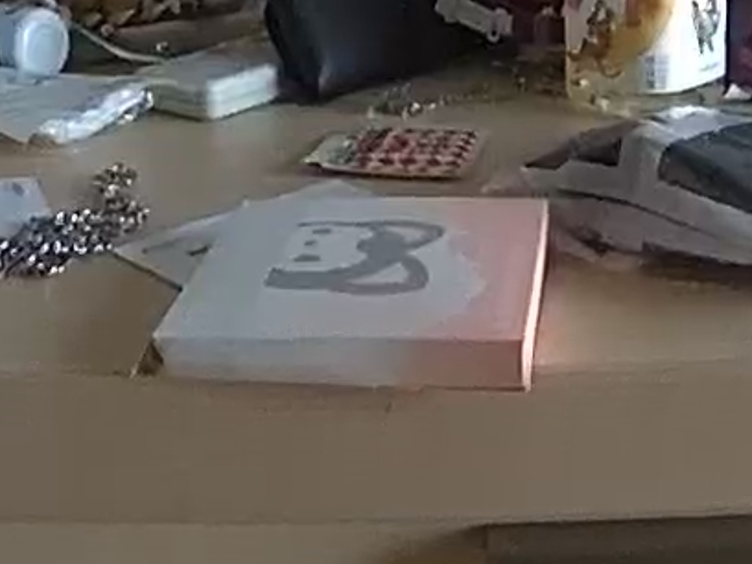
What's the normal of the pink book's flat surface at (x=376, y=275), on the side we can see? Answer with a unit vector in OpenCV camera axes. (-0.07, -0.90, -0.42)
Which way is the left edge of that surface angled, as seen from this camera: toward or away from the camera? away
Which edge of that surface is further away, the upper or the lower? upper
